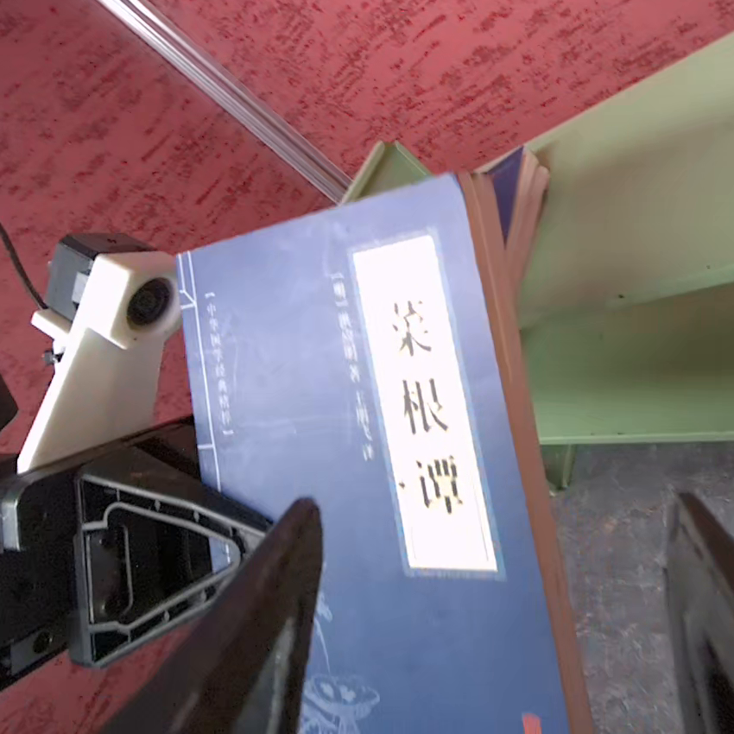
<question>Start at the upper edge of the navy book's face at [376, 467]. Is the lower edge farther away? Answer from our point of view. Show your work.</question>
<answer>Normal (right, down, forward): x=-0.61, y=0.23, z=-0.76
Result: Yes</answer>
